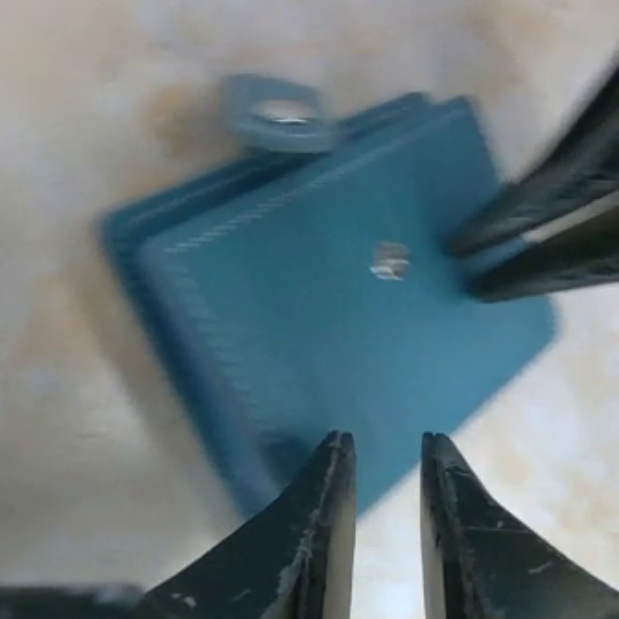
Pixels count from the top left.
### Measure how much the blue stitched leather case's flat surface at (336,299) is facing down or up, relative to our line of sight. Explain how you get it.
Normal (right, down, forward): (0.55, -0.11, -0.83)
Result: 9° up

